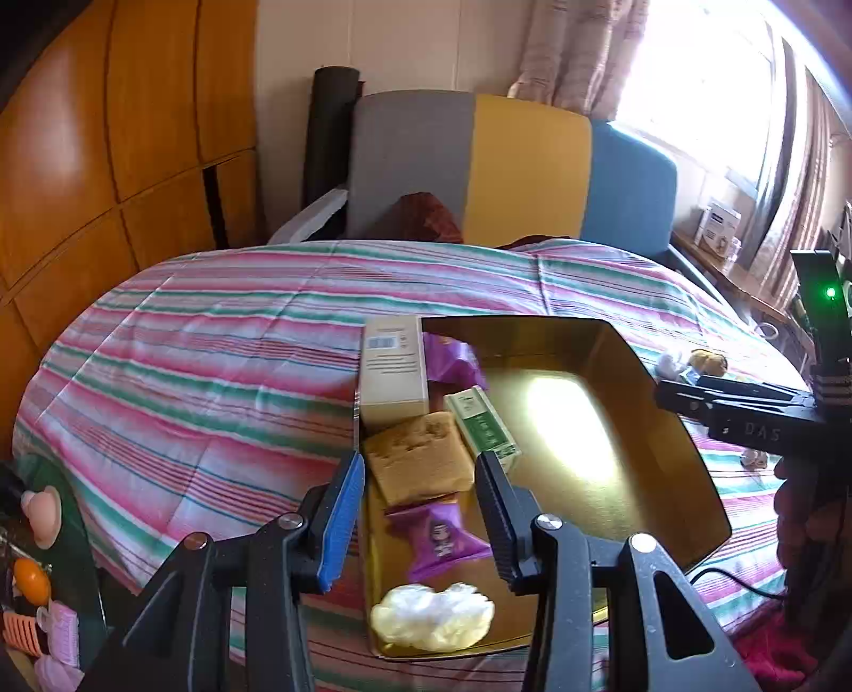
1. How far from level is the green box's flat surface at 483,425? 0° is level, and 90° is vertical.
4 degrees
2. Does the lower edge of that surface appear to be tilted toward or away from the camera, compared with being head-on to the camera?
Toward
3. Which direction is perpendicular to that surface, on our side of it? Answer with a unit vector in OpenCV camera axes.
(0.01, -0.72, -0.69)
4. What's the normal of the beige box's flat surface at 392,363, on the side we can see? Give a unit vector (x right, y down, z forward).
(-0.02, -0.71, -0.70)
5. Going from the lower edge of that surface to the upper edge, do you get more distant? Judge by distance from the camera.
Yes
